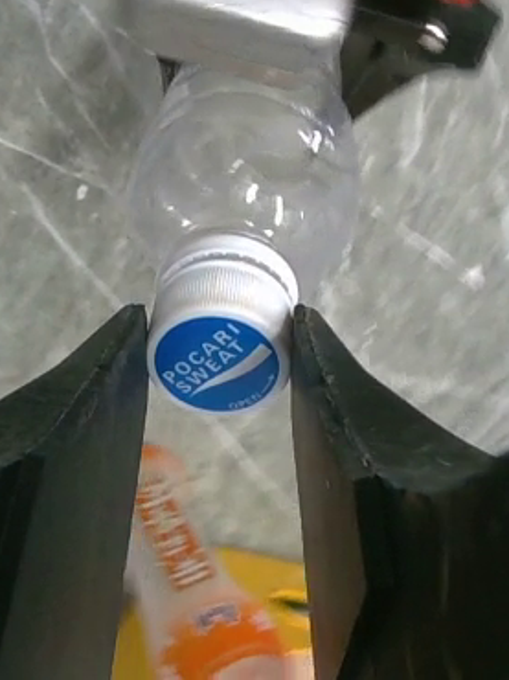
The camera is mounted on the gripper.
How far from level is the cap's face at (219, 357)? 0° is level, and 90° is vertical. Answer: 26 deg
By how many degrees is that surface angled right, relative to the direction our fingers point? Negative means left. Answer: 0
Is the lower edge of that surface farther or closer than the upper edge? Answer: farther
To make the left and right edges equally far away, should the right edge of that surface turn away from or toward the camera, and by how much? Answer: turn it 3 deg away from the camera
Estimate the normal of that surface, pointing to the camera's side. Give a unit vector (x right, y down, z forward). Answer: x=0.00, y=0.60, z=-0.80
